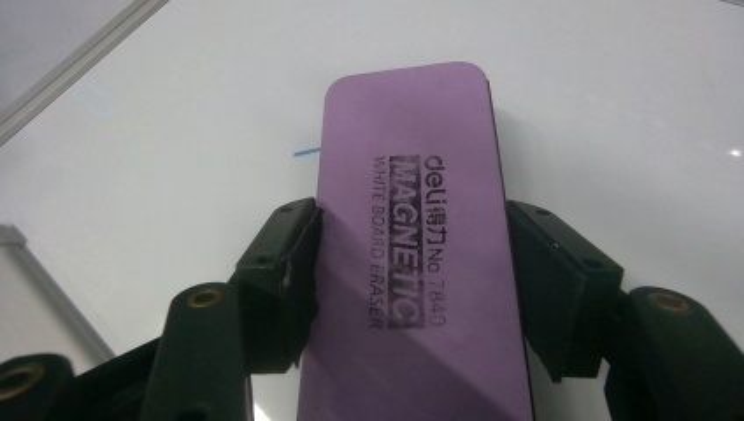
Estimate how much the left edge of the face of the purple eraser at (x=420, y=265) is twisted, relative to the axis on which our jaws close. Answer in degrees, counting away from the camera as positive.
9
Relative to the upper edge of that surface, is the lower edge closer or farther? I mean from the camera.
Closer.
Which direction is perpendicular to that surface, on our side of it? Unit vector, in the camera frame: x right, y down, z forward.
(-0.15, -0.36, -0.92)
